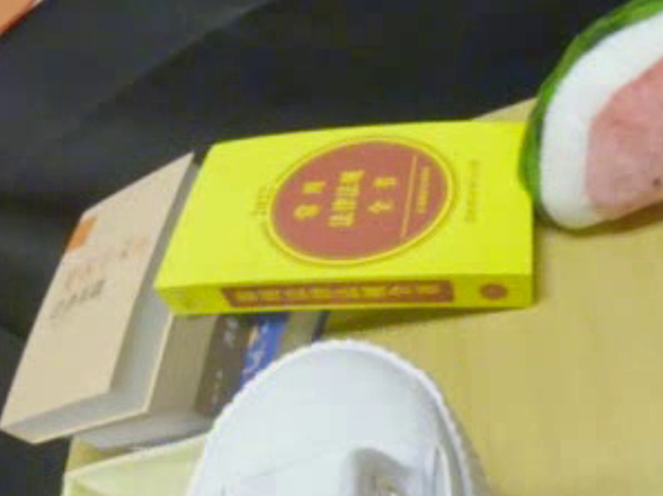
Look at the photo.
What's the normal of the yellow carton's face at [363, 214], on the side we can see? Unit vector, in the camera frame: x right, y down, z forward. x=-0.24, y=-0.63, z=-0.74
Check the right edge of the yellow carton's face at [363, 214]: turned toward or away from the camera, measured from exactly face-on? toward
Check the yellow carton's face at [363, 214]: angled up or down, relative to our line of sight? up
